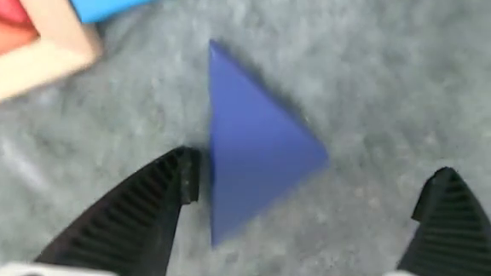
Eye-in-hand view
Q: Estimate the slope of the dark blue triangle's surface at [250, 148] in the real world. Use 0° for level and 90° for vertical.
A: 0 degrees
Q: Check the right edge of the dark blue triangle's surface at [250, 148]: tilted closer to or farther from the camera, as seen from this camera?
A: Farther from the camera
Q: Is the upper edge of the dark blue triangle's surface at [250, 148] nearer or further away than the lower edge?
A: Nearer
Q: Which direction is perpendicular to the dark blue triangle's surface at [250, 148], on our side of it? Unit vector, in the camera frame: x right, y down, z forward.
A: (0.13, 0.51, -0.85)
